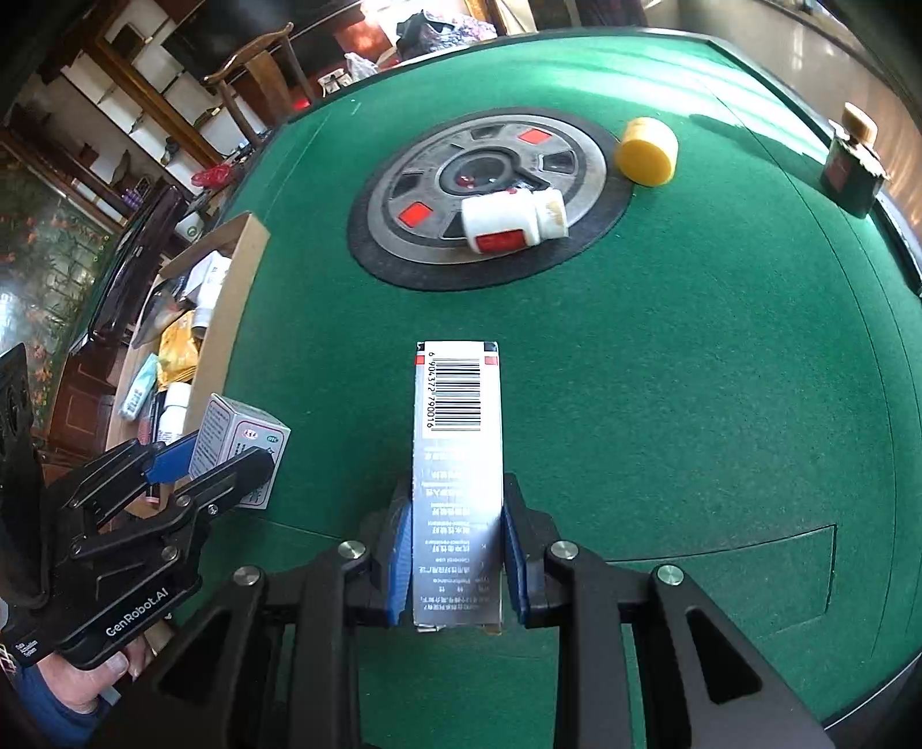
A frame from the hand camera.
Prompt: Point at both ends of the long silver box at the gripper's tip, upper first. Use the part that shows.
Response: (463, 341) and (455, 631)

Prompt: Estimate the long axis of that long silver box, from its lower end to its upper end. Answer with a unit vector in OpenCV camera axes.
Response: x=0.02, y=-0.95, z=0.31

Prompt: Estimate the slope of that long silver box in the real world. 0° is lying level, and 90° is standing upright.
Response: 4 degrees

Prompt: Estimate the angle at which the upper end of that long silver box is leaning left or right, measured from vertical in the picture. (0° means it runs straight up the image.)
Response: right by 2 degrees

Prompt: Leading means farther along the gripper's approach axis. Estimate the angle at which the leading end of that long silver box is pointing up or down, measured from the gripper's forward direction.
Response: up by 60 degrees

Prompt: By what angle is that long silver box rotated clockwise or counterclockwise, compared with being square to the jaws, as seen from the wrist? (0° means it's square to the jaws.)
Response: clockwise by 2 degrees

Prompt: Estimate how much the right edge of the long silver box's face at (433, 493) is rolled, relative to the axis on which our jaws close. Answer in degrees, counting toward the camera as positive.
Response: -1

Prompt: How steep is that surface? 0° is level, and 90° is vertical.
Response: 21 degrees

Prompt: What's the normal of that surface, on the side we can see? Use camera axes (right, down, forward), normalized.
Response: x=0.03, y=-0.31, z=-0.95

